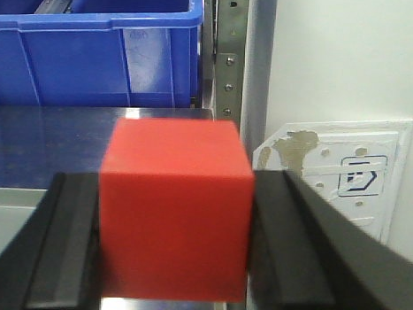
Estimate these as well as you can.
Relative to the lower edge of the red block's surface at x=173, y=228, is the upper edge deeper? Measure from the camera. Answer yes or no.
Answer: no
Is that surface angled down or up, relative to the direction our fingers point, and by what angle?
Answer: 3 degrees down
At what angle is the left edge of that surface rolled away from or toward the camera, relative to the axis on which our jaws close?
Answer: 3 degrees toward
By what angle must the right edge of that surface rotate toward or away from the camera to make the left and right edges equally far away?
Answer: turn it 5 degrees toward the camera
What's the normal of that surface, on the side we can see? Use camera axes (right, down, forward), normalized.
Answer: (0.12, 0.55, -0.83)
